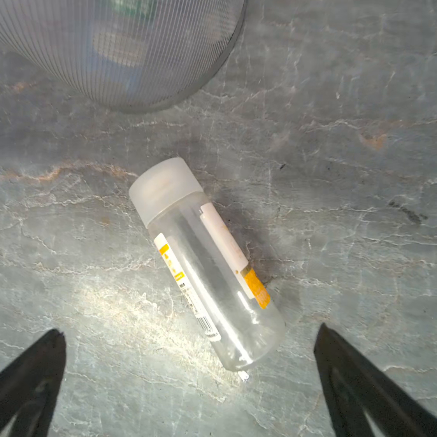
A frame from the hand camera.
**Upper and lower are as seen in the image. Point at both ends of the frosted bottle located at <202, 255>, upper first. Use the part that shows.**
<152, 167> and <261, 359>

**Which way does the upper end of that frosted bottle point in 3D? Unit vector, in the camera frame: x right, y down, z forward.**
[-0.53, -0.85, 0.06]

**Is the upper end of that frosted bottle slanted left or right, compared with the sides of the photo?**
left

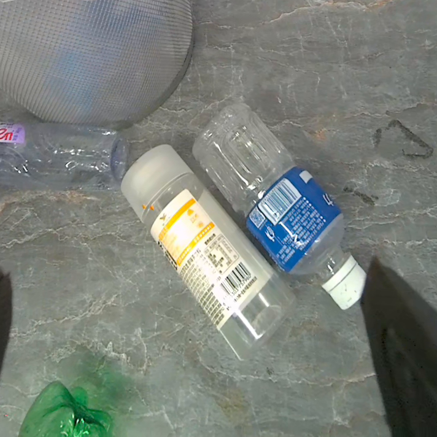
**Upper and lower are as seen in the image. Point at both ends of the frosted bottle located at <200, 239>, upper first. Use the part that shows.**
<141, 156> and <269, 336>

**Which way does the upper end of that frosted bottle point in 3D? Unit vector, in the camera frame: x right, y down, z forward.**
[-0.64, -0.75, 0.20]

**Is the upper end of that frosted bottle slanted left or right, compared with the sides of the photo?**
left

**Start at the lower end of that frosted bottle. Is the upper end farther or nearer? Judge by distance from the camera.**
farther

